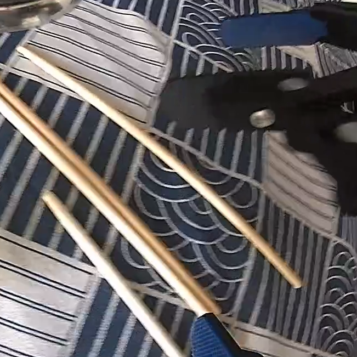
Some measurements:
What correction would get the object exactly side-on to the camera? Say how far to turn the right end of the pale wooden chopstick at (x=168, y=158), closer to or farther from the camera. Turn it closer to the camera by 12°.
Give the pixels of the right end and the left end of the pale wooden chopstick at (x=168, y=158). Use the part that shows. (x=301, y=287) and (x=18, y=47)
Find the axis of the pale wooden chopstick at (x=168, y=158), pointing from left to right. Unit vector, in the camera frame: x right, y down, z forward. x=0.75, y=0.63, z=0.21
